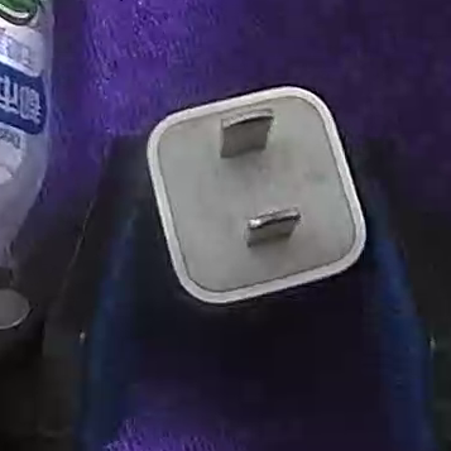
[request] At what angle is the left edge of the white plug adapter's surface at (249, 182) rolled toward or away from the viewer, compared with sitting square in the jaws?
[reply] away by 1°
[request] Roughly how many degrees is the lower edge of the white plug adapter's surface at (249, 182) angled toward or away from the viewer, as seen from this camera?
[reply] toward by 15°
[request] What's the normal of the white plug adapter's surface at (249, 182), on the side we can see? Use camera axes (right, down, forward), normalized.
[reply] x=-0.04, y=-0.21, z=-0.98
